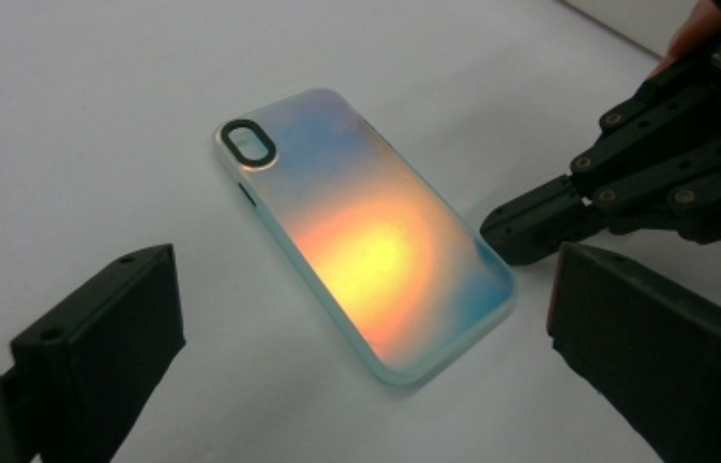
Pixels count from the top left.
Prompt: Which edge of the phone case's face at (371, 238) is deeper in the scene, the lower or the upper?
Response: upper

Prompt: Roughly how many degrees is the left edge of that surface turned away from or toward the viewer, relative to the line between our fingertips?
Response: toward by 7 degrees

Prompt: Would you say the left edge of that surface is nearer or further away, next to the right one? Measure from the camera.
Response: nearer

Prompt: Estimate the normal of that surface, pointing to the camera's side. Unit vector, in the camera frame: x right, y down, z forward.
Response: x=0.17, y=-0.56, z=-0.81

